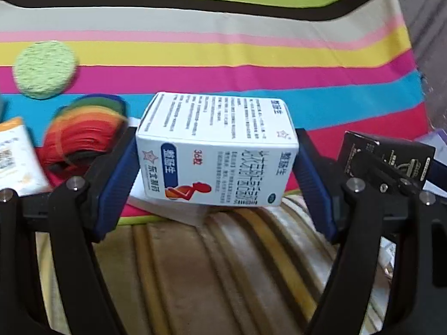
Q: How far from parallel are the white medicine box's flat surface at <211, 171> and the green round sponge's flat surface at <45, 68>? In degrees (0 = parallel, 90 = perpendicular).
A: 67°
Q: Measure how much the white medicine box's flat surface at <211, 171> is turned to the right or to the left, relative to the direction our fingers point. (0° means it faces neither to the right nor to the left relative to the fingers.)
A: 2° to the left
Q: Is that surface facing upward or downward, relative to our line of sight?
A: downward
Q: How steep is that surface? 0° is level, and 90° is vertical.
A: 69°
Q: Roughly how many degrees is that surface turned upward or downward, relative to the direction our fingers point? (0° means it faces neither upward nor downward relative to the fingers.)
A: 5° downward
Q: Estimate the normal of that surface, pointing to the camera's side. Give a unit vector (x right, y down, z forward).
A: [-0.01, 0.68, -0.73]
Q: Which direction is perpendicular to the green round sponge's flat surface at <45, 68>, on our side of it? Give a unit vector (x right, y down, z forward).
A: [0.27, -0.38, -0.88]
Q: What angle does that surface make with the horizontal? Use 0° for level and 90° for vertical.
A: 1°
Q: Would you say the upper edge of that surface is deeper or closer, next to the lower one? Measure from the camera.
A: deeper
